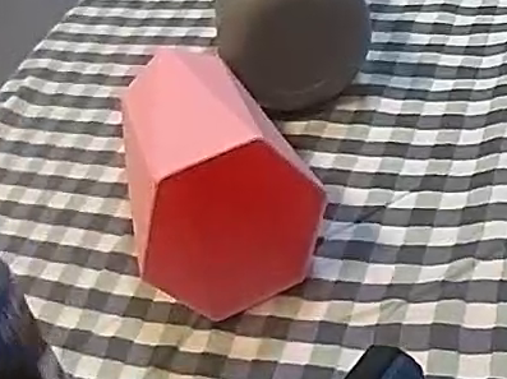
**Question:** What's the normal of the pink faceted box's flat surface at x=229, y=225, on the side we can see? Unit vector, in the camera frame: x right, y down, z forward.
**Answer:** x=0.30, y=0.48, z=-0.83

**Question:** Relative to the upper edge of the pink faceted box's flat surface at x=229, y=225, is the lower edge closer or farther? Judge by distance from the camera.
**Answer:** Farther.

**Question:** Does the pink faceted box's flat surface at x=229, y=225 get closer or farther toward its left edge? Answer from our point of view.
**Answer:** Closer.

